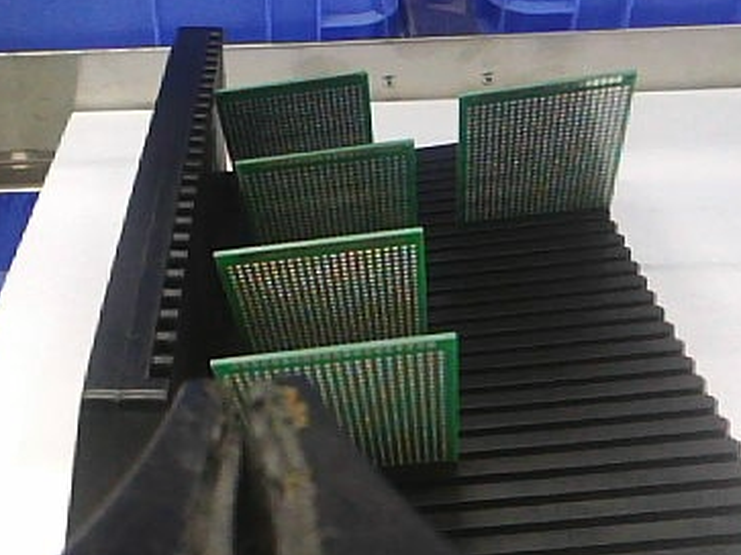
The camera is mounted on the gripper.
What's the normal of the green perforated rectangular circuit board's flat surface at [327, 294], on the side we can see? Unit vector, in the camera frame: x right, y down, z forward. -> [0.16, 0.75, -0.64]
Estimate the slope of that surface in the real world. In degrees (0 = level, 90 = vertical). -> 75°.
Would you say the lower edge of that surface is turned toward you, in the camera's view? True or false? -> False.
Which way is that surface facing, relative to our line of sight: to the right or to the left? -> Right.
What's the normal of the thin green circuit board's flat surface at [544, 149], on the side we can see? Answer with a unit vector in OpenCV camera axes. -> [0.14, 0.79, -0.60]
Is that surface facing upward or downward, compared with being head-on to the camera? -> Down.
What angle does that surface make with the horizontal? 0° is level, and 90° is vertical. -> 72°.
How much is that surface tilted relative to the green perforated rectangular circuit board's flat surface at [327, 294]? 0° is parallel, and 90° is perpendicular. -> 3°.
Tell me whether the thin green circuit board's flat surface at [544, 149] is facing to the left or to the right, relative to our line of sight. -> Right.
